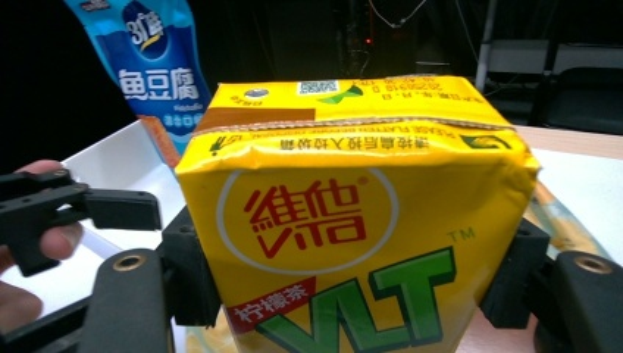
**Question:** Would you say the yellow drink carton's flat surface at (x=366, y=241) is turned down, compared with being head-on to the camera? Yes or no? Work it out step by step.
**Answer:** Normal (right, down, forward): [0.00, 0.54, -0.84]
Result: yes

